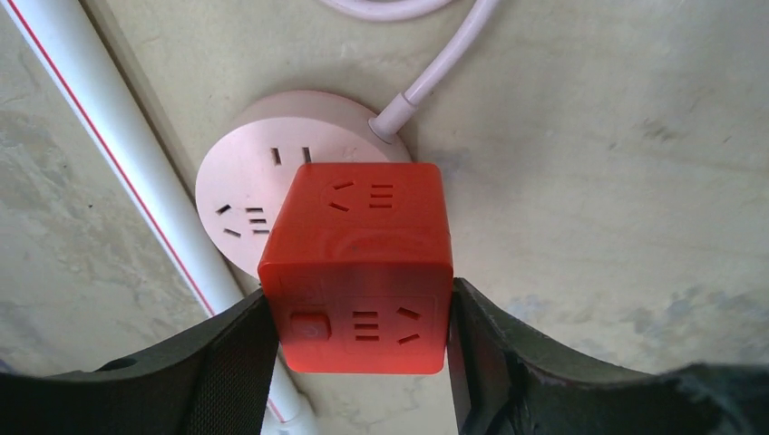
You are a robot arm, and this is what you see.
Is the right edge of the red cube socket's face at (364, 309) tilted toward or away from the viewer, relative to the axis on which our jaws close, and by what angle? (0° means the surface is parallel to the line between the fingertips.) toward by 1°
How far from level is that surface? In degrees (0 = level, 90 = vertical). 11°
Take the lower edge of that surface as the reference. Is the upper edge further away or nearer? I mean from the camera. nearer
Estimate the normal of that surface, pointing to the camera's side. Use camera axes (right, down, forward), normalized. x=-0.02, y=0.52, z=-0.85
